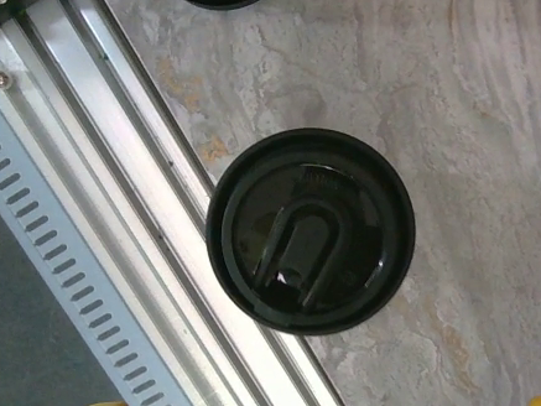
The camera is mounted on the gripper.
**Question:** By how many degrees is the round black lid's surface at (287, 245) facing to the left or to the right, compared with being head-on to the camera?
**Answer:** 3 deg to the left

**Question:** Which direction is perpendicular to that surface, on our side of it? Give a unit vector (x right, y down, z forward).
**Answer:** x=-0.09, y=0.05, z=-0.99

